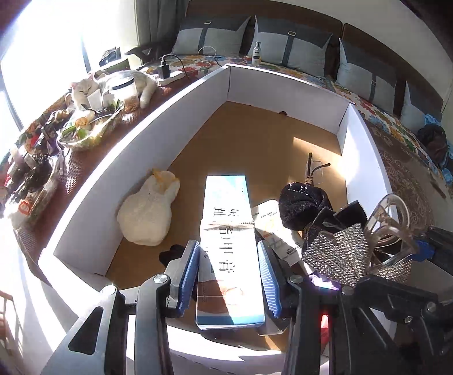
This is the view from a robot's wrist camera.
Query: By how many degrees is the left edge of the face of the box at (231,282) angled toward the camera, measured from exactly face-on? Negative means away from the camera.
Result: 2
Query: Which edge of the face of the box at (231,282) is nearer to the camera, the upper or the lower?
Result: Lower
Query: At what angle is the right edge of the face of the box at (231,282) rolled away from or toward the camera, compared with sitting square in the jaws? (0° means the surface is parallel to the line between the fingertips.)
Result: 0°
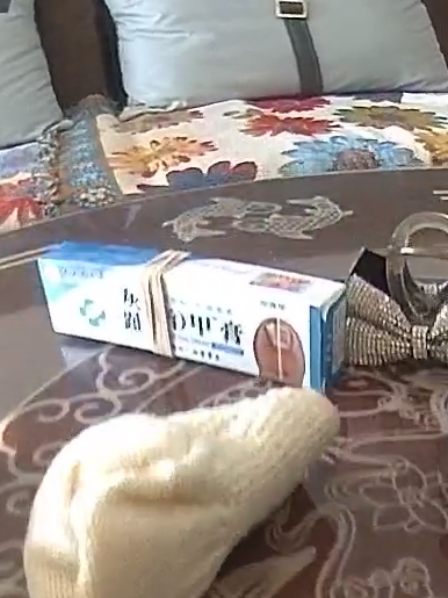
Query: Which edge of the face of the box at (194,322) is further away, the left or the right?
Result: Left
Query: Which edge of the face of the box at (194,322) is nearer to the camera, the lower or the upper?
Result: Upper
